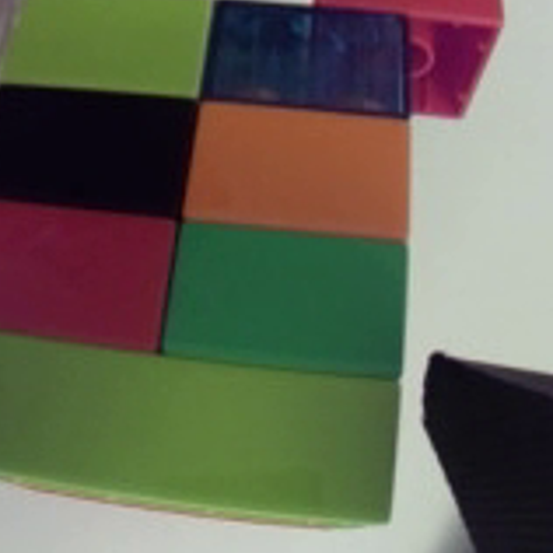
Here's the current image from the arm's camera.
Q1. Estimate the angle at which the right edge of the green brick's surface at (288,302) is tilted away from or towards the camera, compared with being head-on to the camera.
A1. 4 degrees away from the camera

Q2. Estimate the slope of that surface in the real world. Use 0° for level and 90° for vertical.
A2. 19 degrees

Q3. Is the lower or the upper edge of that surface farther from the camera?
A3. The upper edge

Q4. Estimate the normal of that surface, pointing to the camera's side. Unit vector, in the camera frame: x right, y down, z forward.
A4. (0.05, -0.32, -0.95)

